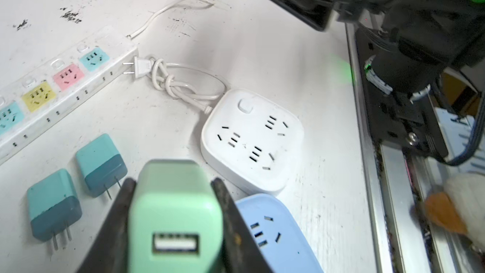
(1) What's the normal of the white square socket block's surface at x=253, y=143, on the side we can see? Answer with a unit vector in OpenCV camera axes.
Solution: (0.17, -0.45, -0.88)
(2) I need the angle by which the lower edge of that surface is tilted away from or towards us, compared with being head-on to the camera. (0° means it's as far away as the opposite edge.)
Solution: towards by 26°
